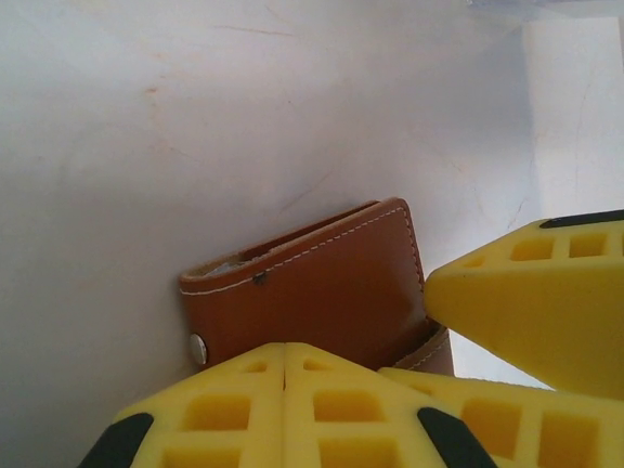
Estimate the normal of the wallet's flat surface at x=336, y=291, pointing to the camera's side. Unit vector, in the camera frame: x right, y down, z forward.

x=0.67, y=-0.02, z=-0.74

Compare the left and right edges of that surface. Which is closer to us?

The left edge.

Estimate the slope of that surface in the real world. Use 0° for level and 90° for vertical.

5 deg.

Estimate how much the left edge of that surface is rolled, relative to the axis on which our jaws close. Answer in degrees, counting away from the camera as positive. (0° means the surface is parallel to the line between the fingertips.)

-39

